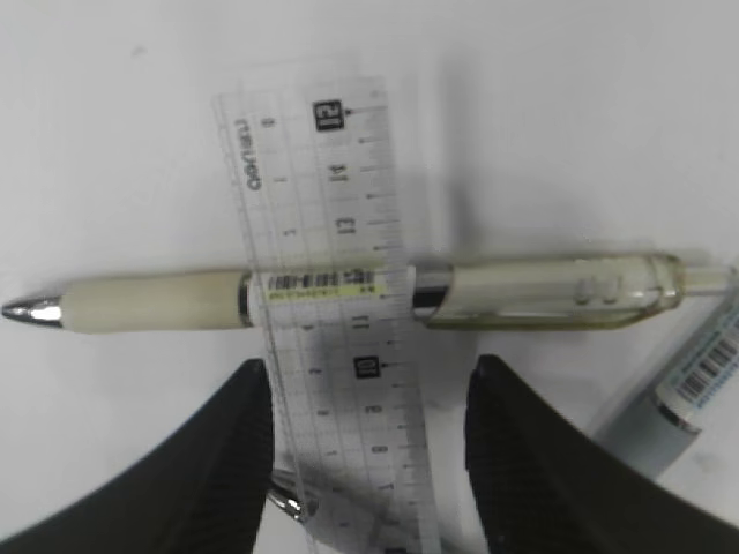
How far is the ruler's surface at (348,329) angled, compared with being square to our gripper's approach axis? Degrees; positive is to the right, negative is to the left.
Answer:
-6
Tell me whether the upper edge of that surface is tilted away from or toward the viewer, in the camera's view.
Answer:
Toward
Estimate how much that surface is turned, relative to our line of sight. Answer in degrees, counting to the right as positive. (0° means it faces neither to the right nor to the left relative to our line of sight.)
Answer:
-7
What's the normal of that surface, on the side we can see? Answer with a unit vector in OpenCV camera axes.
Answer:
x=-0.07, y=0.39, z=-0.92
